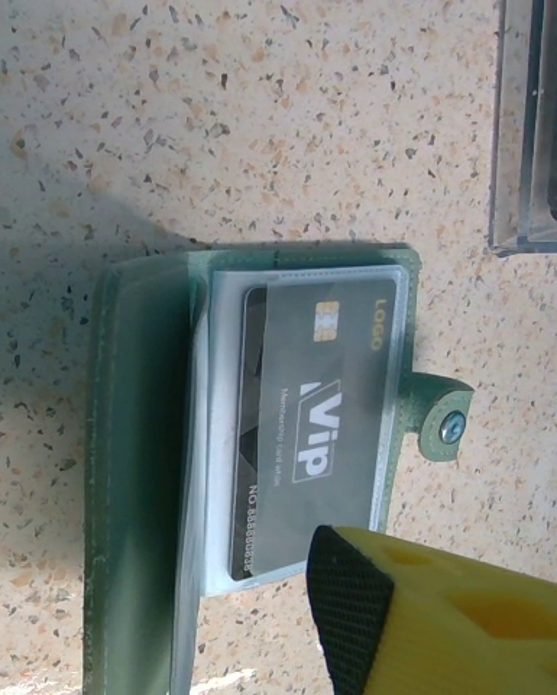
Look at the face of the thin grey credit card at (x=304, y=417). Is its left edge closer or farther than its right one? closer
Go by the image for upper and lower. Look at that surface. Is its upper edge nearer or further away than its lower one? nearer
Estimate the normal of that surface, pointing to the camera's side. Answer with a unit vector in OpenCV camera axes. [0.66, 0.21, -0.73]
